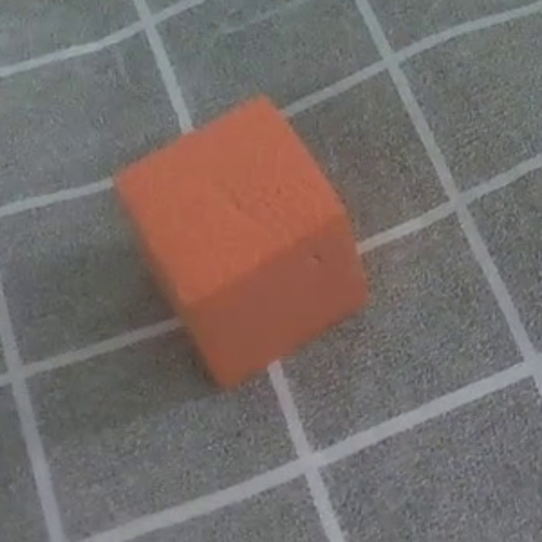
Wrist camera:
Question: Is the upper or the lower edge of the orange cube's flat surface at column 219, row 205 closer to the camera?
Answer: lower

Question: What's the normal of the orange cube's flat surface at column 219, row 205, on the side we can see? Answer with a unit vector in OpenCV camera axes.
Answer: [-0.12, -0.52, -0.85]

